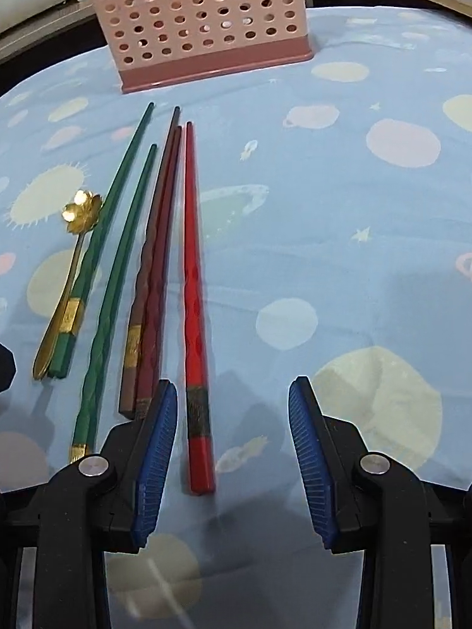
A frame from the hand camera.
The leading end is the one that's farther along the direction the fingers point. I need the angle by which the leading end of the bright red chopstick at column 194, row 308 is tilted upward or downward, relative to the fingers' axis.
up by 38°
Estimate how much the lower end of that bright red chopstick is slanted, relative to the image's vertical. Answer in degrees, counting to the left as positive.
-2
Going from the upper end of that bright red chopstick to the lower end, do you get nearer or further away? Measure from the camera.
nearer
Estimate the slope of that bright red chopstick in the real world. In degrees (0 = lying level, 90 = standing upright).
1°
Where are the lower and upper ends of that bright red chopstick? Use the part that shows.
column 203, row 494 and column 190, row 122
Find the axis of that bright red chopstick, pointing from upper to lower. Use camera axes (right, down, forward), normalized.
(0.09, 0.82, -0.56)
